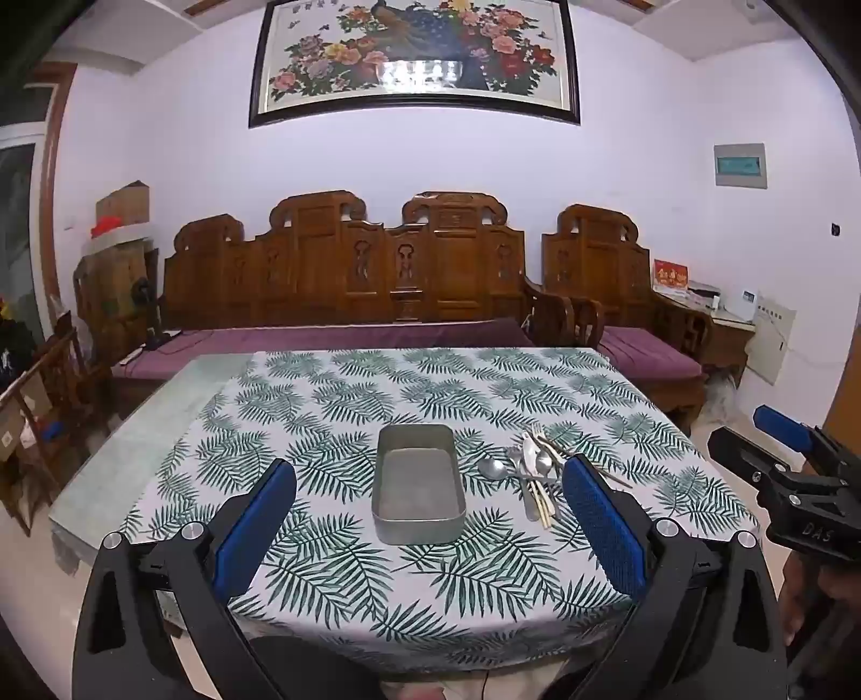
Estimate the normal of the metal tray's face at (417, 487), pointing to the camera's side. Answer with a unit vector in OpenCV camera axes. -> [0.01, -0.92, -0.39]
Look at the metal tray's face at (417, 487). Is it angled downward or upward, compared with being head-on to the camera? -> up
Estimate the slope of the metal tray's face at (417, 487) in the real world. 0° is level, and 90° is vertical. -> 1 deg
